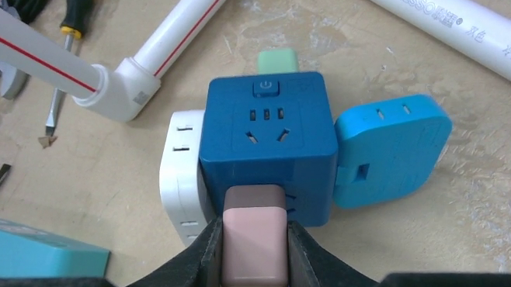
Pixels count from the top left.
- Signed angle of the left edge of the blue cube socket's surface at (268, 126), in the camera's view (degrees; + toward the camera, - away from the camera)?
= -5
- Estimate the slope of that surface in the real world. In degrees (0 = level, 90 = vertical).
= 26°.
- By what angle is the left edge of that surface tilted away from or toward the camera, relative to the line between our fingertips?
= 5° away.
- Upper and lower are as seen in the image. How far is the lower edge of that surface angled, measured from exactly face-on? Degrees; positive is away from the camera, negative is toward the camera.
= -44
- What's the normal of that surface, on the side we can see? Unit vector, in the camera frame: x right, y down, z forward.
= [-0.10, -0.66, -0.75]
